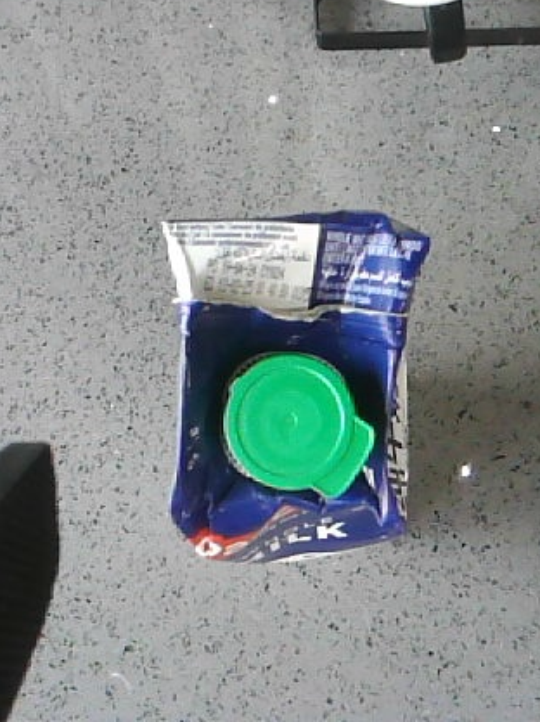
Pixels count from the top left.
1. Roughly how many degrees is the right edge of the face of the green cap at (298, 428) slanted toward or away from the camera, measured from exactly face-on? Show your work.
Normal (right, down, forward): x=-0.22, y=-0.13, z=-0.97
Result: 11° toward
